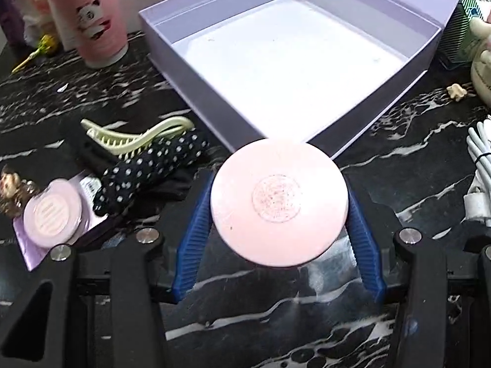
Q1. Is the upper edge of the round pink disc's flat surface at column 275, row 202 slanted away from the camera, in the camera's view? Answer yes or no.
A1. yes

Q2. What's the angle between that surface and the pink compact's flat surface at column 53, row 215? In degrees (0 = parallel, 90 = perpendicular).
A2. 7°

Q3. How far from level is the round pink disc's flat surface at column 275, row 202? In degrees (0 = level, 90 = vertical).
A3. 7°

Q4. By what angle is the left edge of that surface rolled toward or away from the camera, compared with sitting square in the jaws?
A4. 1° away from the camera

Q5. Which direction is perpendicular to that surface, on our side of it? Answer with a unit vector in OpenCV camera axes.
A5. x=-0.09, y=-0.35, z=-0.93

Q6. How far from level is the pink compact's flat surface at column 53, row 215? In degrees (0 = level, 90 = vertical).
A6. 2°

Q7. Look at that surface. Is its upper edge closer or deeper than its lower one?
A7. deeper

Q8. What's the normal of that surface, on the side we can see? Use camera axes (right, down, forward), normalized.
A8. x=-0.04, y=-0.45, z=-0.89

